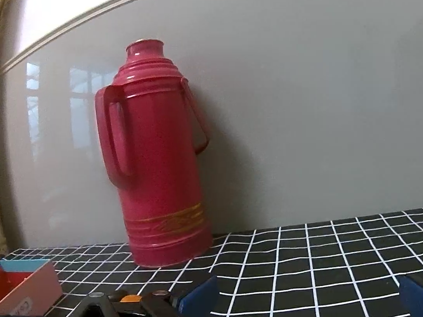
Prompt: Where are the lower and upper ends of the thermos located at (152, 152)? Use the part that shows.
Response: (175, 264) and (145, 39)

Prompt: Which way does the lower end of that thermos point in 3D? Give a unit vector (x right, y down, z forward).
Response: (0.14, 0.99, 0.05)

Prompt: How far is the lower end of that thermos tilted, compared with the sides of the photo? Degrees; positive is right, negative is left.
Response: 7

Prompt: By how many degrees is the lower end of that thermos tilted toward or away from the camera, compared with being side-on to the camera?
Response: 0 degrees

